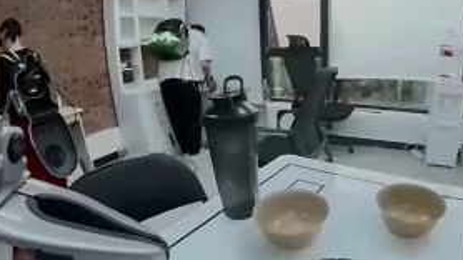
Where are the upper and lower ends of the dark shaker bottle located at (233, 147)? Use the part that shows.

(228, 75) and (243, 219)

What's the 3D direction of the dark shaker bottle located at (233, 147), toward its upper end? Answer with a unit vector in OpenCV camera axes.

x=-0.09, y=-0.97, z=-0.25

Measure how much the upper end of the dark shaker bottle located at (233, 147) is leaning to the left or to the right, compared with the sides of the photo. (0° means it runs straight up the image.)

to the left by 6 deg

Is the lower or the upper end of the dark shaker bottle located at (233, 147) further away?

the lower end

